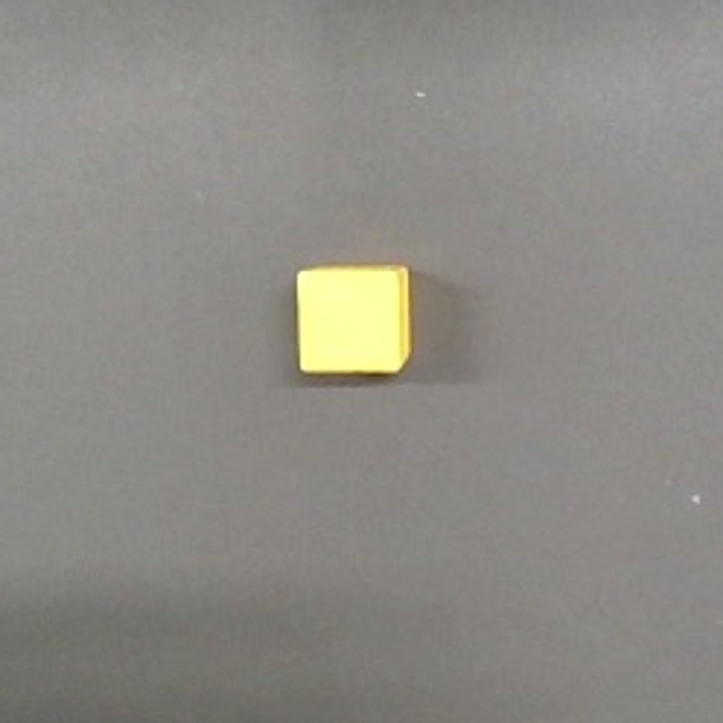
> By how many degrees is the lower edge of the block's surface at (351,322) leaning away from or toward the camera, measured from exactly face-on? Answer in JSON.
{"direction": "away", "degrees": 1}
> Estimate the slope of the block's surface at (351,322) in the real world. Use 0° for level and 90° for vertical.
3°
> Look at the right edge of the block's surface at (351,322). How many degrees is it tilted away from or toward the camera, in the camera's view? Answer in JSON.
{"direction": "toward", "degrees": 7}
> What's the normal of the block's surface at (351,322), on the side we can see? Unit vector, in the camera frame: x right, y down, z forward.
x=-0.12, y=0.06, z=-0.99
